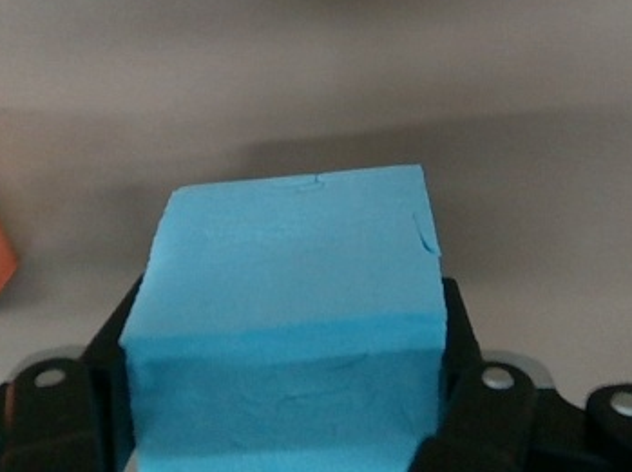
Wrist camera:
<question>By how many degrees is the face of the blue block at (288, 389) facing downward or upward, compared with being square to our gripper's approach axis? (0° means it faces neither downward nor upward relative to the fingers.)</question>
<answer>downward by 4 degrees</answer>
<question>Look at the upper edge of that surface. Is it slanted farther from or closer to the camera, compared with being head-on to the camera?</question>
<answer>closer to the camera</answer>
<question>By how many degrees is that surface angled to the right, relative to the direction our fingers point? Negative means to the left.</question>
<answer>2</answer>
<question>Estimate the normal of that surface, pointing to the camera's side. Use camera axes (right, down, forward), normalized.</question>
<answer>x=-0.01, y=0.40, z=-0.92</answer>
